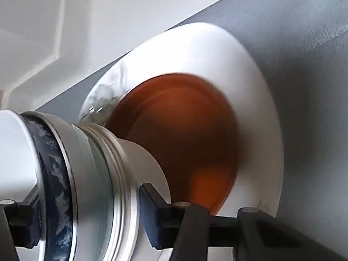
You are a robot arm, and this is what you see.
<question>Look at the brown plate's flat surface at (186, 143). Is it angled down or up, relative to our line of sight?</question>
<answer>Up.</answer>
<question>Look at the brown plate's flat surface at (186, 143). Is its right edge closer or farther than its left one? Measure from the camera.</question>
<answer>Closer.</answer>
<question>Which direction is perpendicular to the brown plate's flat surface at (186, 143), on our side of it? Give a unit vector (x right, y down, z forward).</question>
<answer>x=-0.62, y=-0.19, z=-0.76</answer>
